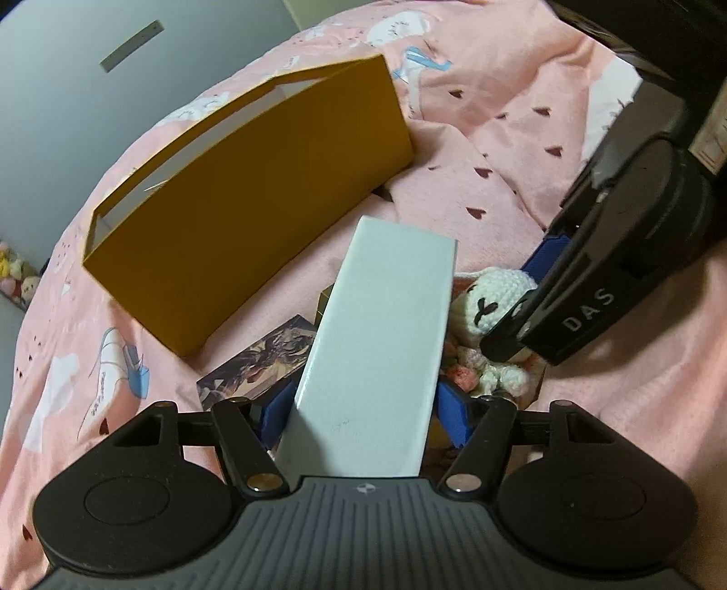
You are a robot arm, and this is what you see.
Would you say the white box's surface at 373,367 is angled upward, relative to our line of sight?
Yes.

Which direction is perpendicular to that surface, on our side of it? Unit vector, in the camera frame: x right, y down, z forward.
x=0.06, y=-0.51, z=-0.86

